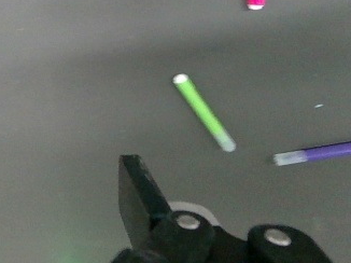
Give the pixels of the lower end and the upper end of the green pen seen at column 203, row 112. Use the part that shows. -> column 232, row 151 and column 177, row 75
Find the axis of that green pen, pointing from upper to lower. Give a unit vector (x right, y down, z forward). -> x=0.48, y=0.67, z=0.57
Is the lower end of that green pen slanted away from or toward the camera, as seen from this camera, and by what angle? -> Away by 35 degrees.
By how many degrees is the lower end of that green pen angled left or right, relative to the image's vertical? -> Right by 36 degrees.
